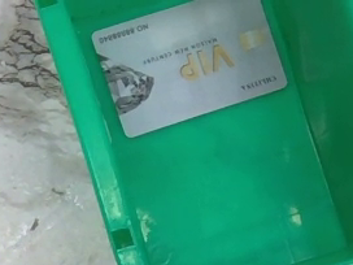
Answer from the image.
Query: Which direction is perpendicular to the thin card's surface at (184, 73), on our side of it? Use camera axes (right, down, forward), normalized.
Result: (0.02, -0.30, -0.95)
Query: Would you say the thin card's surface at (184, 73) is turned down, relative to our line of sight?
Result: no
